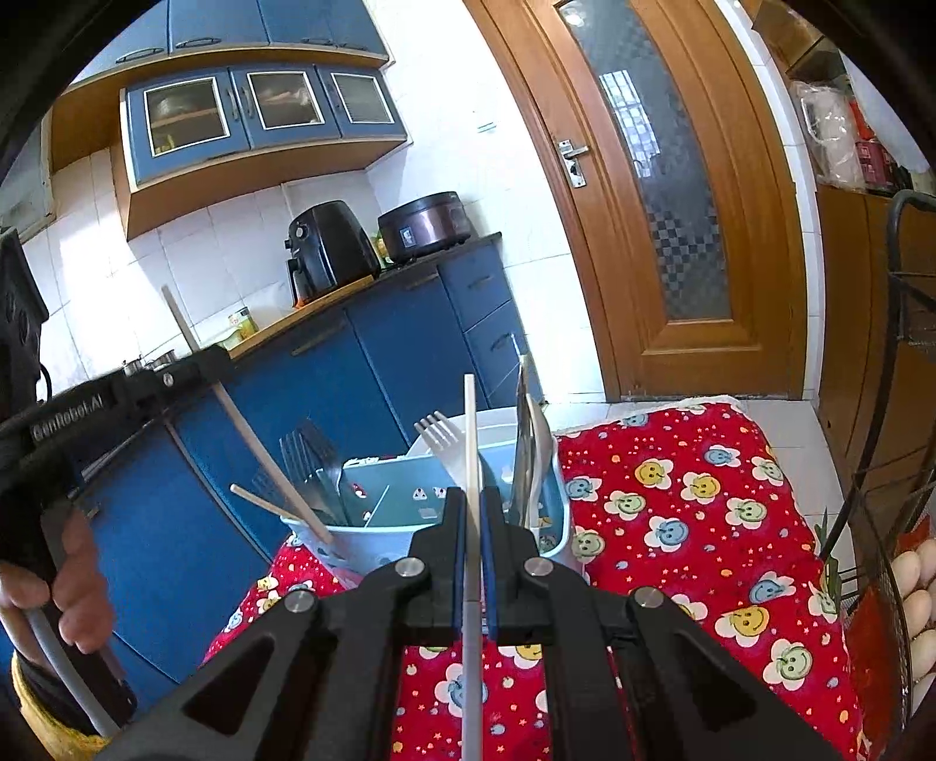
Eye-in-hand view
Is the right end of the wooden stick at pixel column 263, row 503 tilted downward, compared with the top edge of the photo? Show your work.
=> Ends: right column 297, row 519; left column 229, row 486
Result: Yep
